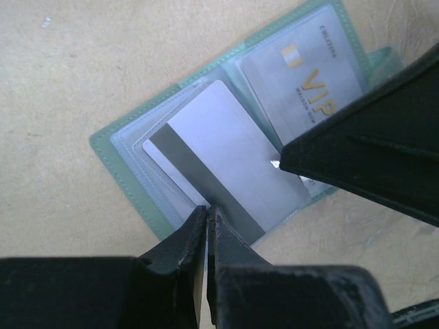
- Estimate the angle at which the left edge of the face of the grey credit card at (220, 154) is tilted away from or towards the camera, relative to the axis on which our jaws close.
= Towards the camera by 3°
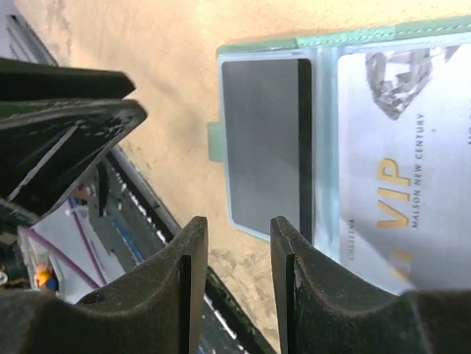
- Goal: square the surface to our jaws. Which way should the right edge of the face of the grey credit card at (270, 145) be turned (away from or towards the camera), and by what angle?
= Turn it away from the camera by 48°
